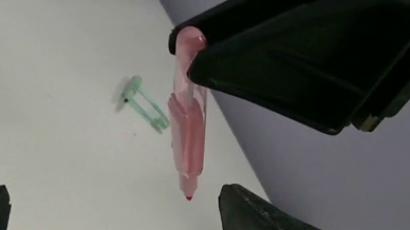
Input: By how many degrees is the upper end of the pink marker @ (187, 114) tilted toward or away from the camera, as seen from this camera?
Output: 31° toward the camera
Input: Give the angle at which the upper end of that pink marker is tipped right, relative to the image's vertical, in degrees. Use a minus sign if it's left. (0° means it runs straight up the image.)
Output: -3
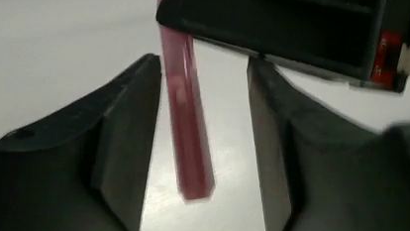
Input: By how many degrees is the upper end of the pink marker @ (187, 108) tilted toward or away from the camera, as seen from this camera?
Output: 1° toward the camera
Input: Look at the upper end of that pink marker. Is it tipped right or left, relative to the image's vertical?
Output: left
